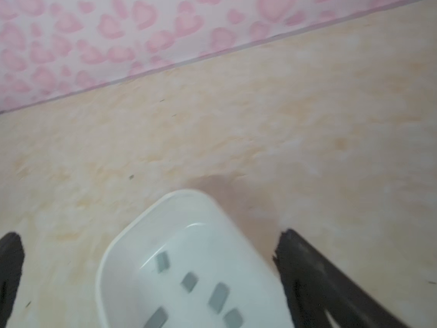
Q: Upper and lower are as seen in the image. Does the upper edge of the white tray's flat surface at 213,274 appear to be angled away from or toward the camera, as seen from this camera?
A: away
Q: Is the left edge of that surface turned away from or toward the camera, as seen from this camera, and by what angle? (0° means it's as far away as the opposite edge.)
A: 14° away
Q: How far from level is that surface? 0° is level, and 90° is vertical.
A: 1°
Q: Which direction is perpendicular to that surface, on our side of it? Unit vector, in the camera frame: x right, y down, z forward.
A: [-0.22, -0.49, -0.84]
